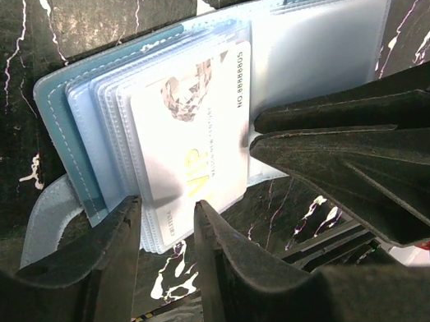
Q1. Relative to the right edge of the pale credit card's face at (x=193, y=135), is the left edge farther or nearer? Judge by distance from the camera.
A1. nearer

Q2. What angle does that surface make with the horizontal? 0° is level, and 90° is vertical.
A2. 4 deg

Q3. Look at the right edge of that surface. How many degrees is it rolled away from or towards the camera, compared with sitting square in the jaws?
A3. 35 deg away from the camera

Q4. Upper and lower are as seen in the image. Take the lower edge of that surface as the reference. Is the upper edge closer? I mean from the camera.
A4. yes

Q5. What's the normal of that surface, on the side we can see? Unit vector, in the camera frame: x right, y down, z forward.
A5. x=0.65, y=0.50, z=-0.58

